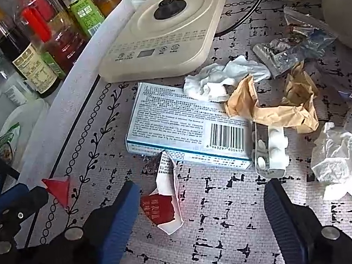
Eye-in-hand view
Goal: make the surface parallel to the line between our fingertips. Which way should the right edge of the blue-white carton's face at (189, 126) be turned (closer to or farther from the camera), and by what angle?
turn it 9° closer to the camera

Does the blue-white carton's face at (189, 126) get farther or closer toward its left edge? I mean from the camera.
closer

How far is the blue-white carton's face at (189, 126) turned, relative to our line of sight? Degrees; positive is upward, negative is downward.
33

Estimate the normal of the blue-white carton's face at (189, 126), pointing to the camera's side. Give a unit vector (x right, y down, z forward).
x=0.08, y=-0.52, z=-0.85

